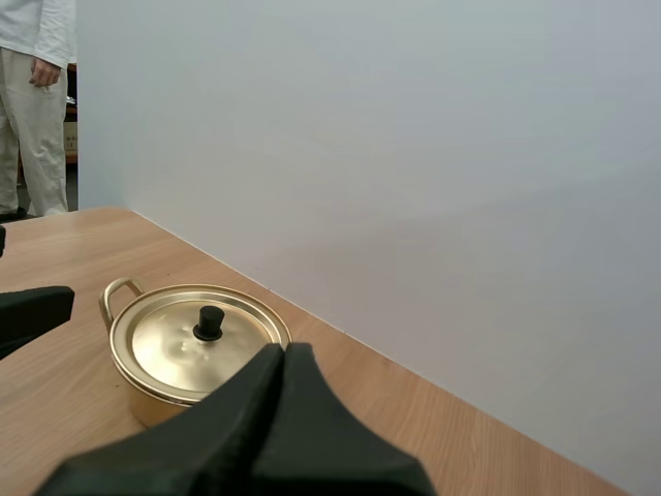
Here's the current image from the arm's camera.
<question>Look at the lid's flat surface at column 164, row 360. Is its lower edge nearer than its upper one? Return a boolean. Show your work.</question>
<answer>Normal (right, down, forward): (0.26, -0.88, -0.39)
Result: True</answer>
